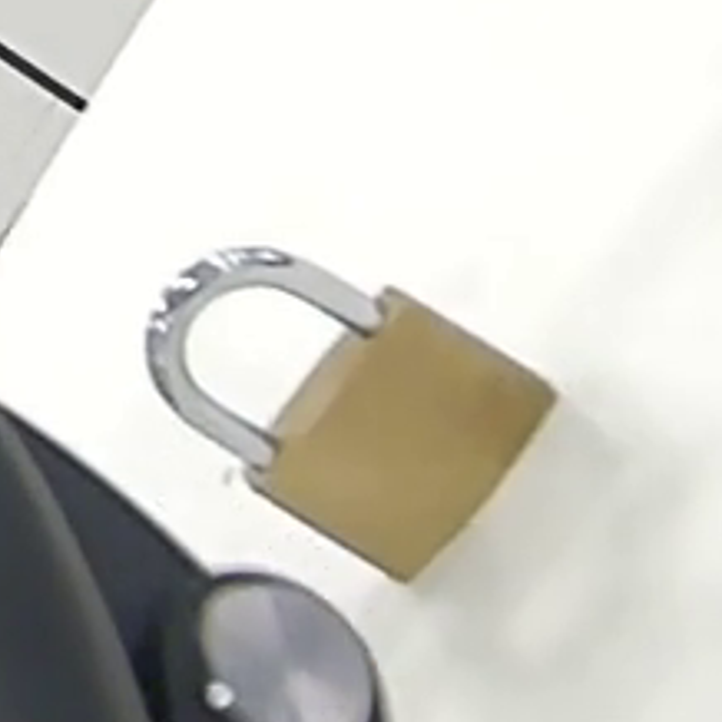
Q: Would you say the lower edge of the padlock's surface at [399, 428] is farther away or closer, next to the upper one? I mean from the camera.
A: farther away
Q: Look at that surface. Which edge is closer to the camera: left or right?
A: left
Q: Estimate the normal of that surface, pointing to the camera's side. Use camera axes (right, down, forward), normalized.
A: [0.24, 0.37, -0.90]
